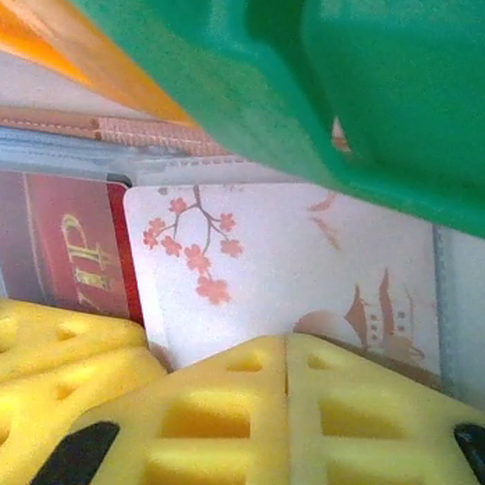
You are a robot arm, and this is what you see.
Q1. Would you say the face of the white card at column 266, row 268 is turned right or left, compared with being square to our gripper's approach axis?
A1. left

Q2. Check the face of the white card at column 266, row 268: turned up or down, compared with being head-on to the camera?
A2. down

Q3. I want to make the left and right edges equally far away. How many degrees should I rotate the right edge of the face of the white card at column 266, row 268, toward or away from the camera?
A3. turn it 28 degrees away from the camera

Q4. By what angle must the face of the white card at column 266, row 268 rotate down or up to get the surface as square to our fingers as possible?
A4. turn it 15 degrees down

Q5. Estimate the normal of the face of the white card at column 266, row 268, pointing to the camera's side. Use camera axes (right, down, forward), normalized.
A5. x=-0.48, y=0.30, z=-0.83

